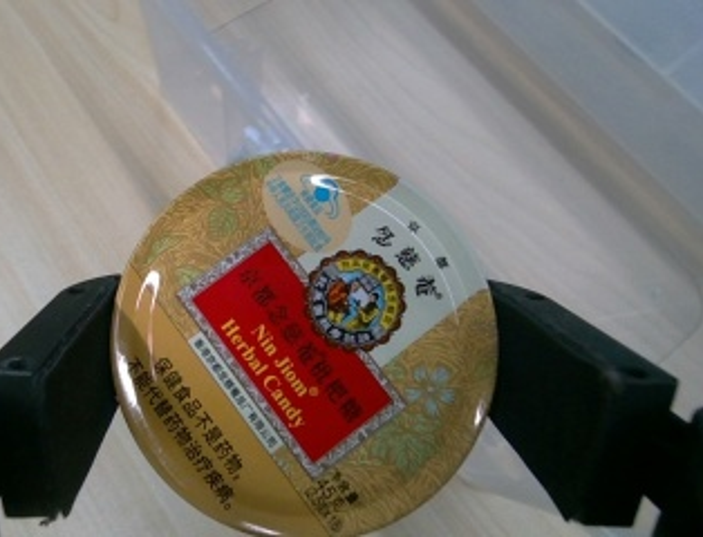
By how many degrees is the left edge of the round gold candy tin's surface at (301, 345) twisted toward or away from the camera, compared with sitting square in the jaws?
1 degree away.
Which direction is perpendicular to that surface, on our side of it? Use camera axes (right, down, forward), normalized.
(0.20, -0.12, -0.97)
